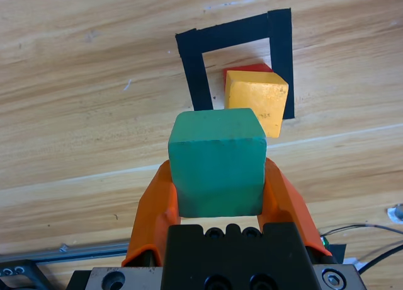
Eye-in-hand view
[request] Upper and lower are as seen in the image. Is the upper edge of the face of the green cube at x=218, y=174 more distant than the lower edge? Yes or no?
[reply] No.
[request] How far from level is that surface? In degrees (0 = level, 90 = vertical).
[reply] 1 deg.
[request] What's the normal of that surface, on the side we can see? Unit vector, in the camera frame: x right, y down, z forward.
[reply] (-0.05, 0.45, -0.89)
